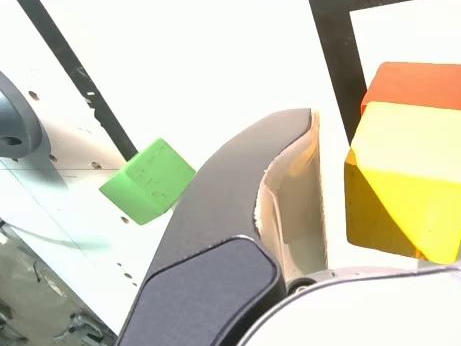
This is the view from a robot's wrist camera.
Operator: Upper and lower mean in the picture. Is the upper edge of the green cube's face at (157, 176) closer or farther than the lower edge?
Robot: farther
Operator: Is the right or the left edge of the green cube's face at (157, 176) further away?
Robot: right
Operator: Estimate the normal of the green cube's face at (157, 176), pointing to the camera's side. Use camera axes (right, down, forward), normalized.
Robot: [0.56, -0.31, -0.77]
